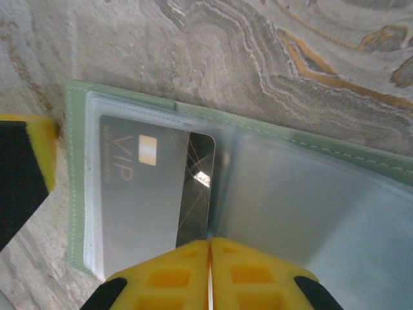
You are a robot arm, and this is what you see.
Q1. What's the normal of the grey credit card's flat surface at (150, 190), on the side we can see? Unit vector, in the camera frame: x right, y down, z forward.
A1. x=-0.48, y=0.19, z=-0.86

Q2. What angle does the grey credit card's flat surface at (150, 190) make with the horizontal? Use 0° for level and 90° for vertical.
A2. 1°

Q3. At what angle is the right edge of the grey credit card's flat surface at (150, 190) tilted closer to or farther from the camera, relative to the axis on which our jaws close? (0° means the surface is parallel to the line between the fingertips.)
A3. closer to the camera by 29°

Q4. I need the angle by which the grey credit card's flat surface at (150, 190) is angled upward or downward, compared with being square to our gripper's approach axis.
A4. upward by 13°

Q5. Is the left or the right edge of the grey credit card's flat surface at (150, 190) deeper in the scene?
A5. the left edge

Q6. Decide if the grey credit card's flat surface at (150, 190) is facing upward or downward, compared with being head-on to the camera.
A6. downward

